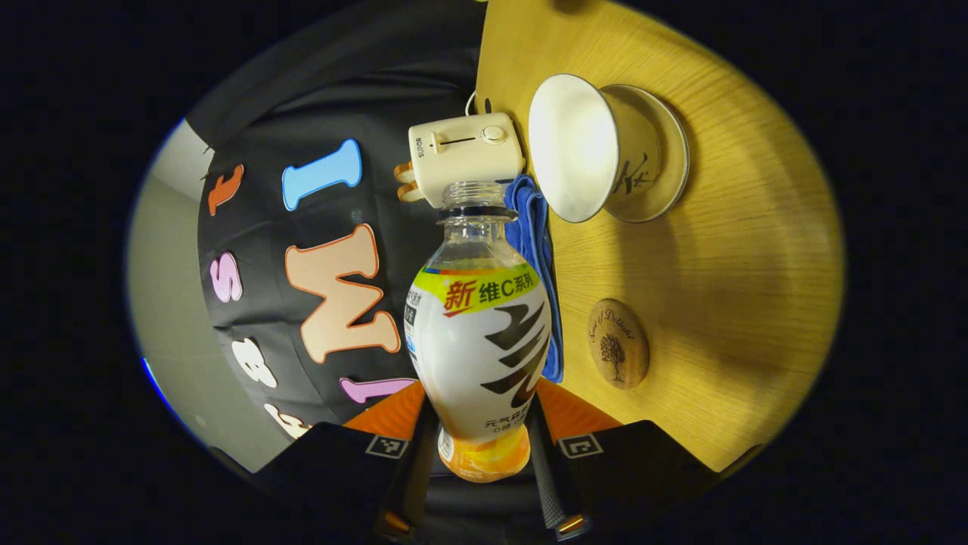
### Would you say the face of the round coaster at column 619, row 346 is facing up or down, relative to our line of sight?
down

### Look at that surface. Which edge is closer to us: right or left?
right

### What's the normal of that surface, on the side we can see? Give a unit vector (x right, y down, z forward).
x=-0.97, y=0.23, z=-0.10

